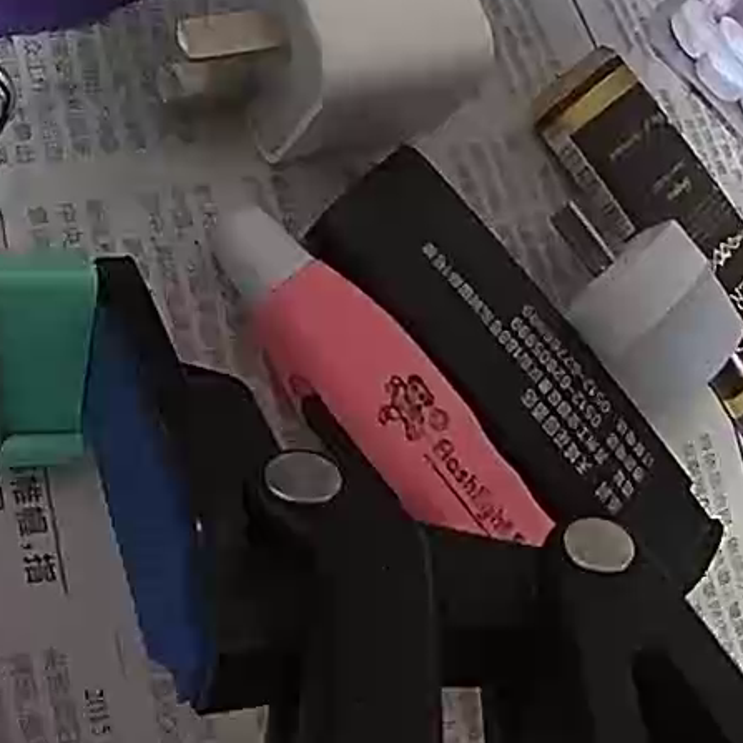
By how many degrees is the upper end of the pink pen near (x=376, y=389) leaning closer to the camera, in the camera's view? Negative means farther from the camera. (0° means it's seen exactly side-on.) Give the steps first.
Ends: upper (x=216, y=221); lower (x=530, y=556)
Axis, lower to upper (right, down, forward): [-0.69, -0.72, -0.03]
Result: 3
